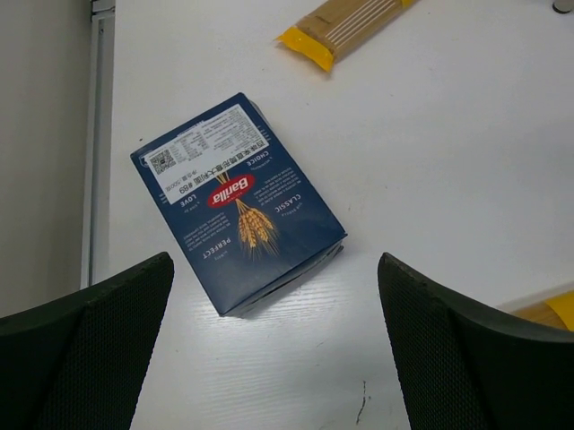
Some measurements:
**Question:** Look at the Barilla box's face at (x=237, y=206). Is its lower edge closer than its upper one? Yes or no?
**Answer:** Yes.

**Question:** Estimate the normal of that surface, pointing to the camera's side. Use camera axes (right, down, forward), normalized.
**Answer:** x=-0.06, y=-0.31, z=-0.95

